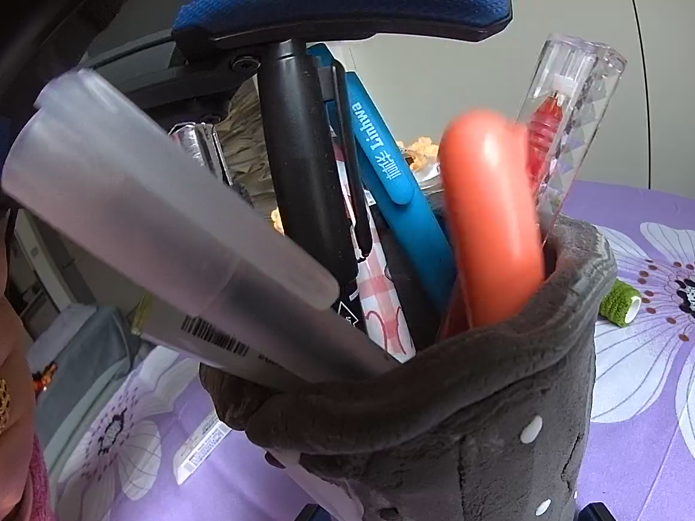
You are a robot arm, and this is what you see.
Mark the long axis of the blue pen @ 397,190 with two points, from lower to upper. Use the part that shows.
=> 451,310 and 340,76
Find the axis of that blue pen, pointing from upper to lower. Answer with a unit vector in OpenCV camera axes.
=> x=0.47, y=0.88, z=0.09
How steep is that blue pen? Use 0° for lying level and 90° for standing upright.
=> 73 deg
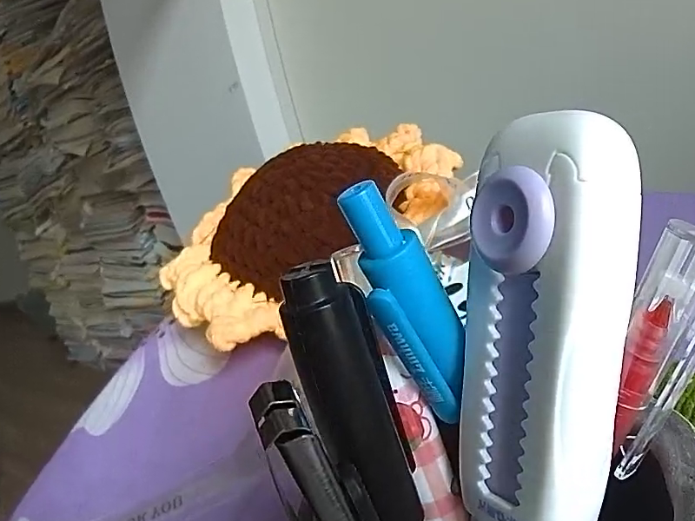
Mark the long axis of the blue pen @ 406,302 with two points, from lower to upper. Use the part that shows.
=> 459,419 and 356,184
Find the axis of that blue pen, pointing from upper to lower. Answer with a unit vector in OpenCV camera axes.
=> x=0.41, y=0.91, z=0.07
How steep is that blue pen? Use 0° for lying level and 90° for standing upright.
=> 67 deg
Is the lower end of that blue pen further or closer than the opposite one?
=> Further
